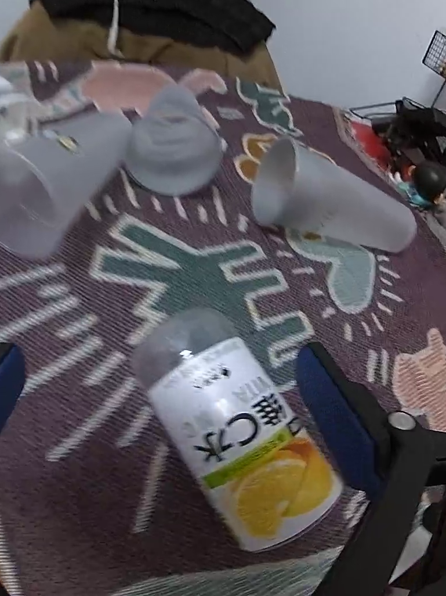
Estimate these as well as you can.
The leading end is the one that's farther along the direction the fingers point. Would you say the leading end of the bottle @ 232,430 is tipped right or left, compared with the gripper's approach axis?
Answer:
Left.
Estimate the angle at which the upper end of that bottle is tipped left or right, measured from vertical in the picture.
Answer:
Left by 33 deg.
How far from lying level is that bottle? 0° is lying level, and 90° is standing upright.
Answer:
1 deg.
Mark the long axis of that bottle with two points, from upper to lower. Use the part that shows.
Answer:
163,322 and 301,533
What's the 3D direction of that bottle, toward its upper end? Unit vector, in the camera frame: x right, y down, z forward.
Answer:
(-0.56, -0.77, 0.32)
